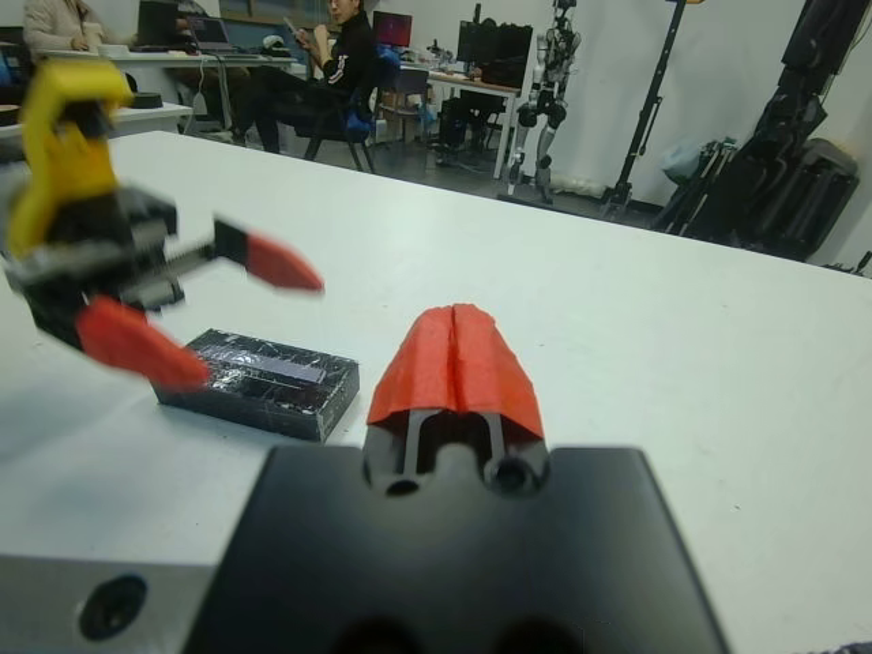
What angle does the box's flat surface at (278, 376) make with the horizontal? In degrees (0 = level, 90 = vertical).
1 degree

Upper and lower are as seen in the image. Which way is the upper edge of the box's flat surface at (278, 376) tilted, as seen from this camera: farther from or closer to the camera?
farther

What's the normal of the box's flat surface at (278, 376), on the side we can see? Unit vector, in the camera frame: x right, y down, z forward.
x=0.08, y=-0.83, z=-0.56

